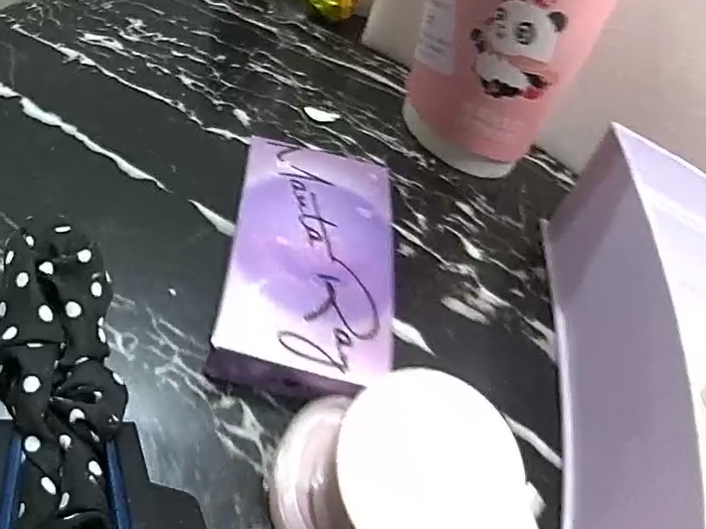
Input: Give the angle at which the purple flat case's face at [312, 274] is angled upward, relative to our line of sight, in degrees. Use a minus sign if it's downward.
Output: 39
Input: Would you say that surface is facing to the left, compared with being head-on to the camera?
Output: No
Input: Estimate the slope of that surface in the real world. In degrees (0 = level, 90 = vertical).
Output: 1 degree
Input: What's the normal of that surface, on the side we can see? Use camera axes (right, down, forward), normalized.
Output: x=0.32, y=-0.62, z=-0.71
